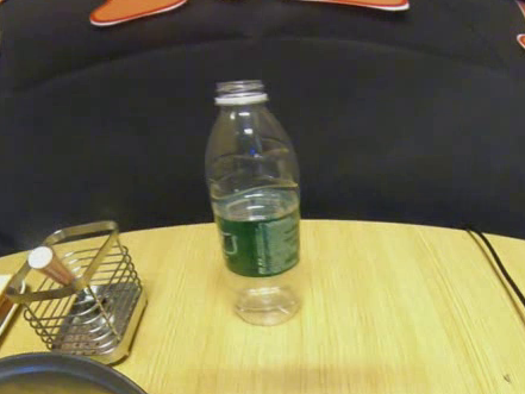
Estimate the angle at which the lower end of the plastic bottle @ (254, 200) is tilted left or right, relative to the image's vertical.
7 deg right
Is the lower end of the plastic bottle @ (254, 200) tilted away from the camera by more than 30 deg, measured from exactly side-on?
No
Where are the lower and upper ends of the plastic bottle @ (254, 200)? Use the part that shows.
(268, 324) and (238, 81)
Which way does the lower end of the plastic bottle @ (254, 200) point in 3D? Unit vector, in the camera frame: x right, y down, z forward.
[0.08, 0.97, 0.23]
